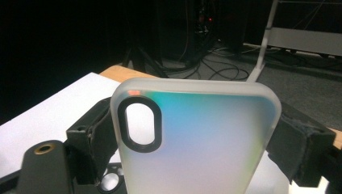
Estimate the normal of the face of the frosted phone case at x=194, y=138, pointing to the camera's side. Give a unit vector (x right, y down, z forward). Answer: x=-0.02, y=0.46, z=-0.89
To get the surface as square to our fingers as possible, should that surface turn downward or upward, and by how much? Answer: Turn it upward by 10°.
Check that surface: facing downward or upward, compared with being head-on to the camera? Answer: Downward.
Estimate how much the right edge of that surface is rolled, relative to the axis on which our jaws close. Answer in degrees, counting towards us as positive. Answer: 2
